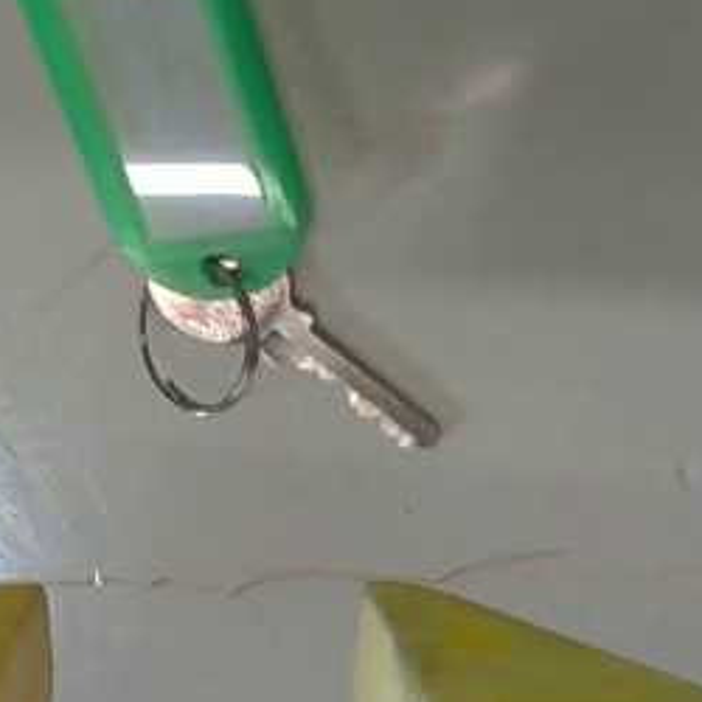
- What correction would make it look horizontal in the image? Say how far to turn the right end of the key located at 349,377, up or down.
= Turn it 37 degrees up
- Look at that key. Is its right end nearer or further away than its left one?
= Further away
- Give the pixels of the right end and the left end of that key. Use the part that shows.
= 436,441 and 265,314
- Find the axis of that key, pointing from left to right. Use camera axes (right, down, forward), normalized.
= (0.78, 0.58, 0.23)
